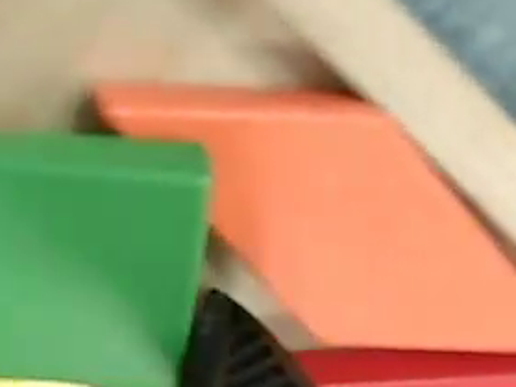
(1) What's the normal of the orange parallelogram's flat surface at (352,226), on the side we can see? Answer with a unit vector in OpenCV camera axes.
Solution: x=0.24, y=0.47, z=-0.85
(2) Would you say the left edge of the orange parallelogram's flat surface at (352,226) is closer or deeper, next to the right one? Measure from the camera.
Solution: Closer.
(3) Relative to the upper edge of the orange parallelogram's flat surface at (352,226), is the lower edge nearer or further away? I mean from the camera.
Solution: Further away.
